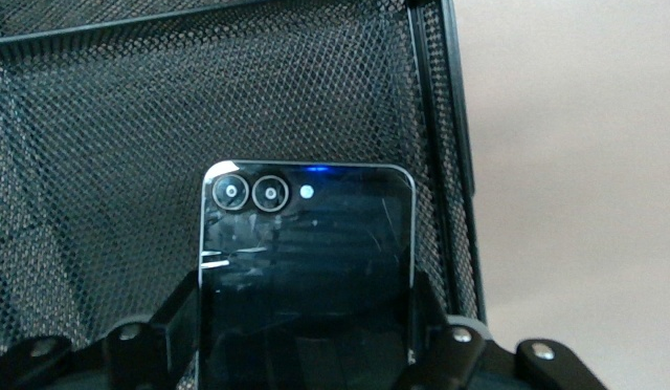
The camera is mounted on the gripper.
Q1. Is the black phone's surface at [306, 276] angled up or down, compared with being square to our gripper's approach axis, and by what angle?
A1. 8° up

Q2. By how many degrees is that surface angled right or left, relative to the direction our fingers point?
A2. 0°

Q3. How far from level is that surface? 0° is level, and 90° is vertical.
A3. 12°

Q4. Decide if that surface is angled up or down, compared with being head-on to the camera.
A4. down

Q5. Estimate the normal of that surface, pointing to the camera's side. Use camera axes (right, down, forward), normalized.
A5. x=0.01, y=0.10, z=-0.99

